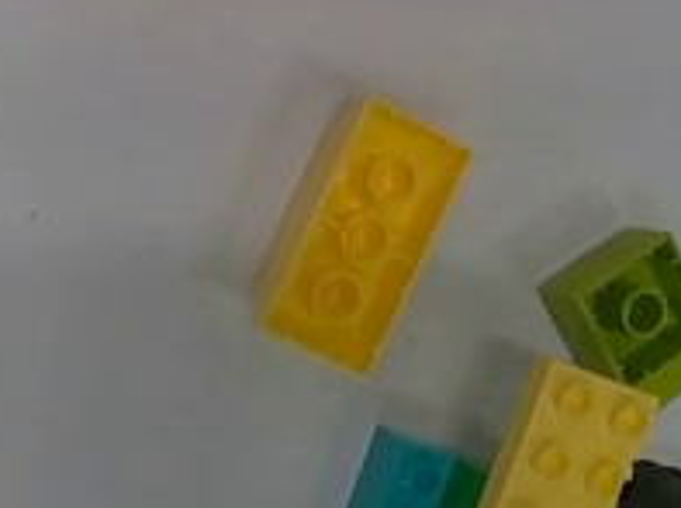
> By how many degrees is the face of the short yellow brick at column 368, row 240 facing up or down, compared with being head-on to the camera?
3 degrees down.
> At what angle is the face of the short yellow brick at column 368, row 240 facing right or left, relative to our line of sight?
19 degrees right.
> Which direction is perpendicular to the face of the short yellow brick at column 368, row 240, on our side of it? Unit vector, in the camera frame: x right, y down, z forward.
[0.30, 0.05, -0.95]
